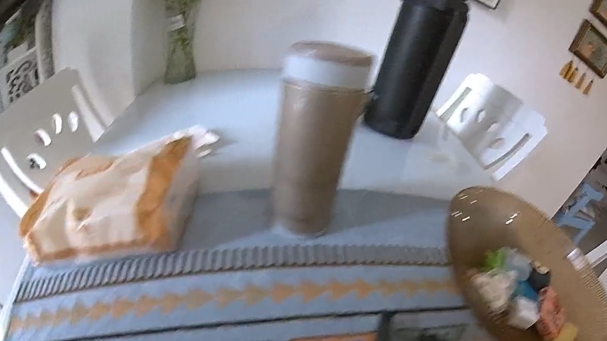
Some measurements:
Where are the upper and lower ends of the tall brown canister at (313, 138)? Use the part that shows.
(333, 43) and (298, 237)
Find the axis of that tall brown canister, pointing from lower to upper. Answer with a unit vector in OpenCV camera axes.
(0.11, -0.84, -0.54)
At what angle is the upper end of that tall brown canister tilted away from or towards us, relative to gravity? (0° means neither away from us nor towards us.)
1 deg towards
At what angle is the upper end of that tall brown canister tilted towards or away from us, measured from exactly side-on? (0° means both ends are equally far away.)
29 deg towards
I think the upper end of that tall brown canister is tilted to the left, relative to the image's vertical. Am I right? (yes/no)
no
